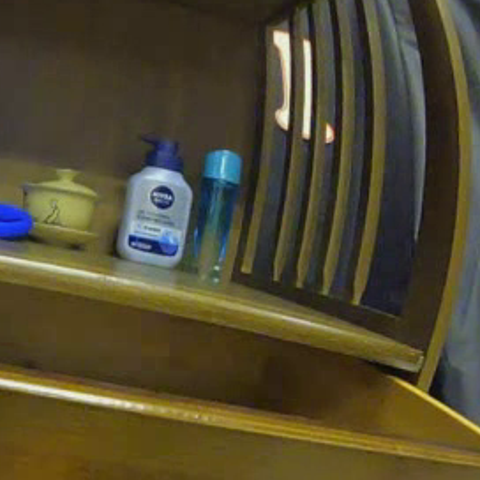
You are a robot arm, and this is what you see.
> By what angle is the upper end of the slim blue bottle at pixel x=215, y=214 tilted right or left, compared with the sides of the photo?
9° right
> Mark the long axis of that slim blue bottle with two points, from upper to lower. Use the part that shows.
x=224, y=149 and x=203, y=279
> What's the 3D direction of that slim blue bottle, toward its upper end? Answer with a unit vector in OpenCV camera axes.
x=0.20, y=-0.98, z=-0.02
